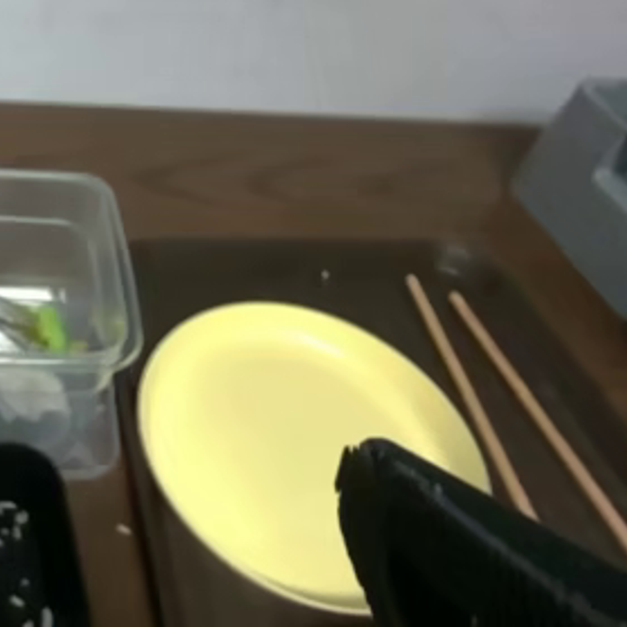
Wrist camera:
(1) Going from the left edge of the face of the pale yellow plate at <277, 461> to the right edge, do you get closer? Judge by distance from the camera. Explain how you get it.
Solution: Normal (right, down, forward): [0.36, -0.64, -0.68]
Result: nope
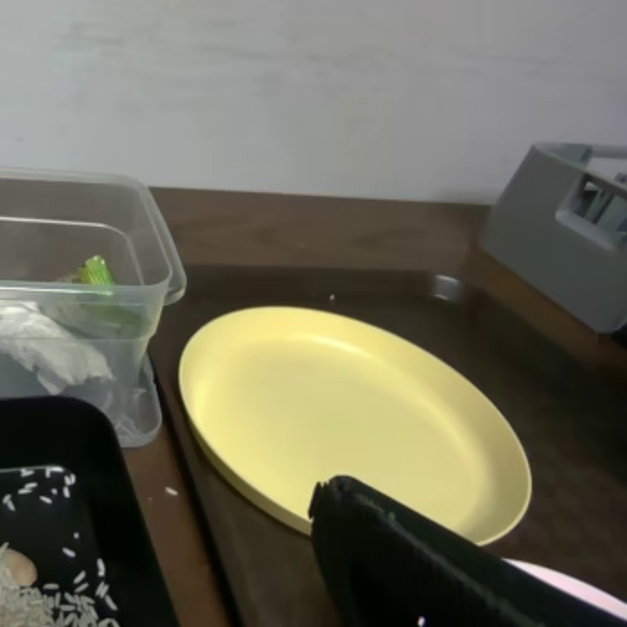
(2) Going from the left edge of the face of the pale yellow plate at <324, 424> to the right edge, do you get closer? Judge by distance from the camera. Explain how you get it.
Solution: Normal (right, down, forward): [0.32, -0.79, -0.52]
Result: nope
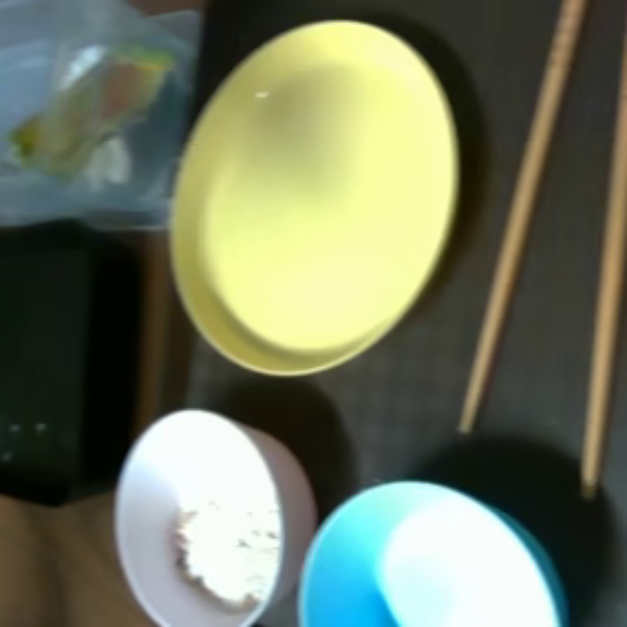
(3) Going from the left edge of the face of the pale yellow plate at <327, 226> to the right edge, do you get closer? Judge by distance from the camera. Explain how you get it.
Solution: Normal (right, down, forward): [-0.60, -0.10, -0.80]
Result: yep
